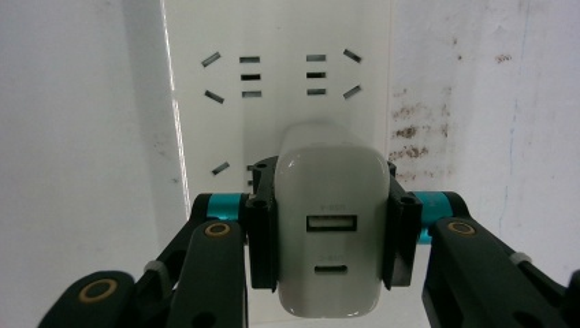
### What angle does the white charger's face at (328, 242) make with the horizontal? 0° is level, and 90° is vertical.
3 degrees.

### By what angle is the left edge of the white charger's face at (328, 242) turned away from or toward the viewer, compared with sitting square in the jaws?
Toward by 1 degree.

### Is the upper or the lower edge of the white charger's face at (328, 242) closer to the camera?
Upper.

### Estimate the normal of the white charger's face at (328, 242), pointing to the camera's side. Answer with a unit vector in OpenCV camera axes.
(0.03, 0.24, -0.97)

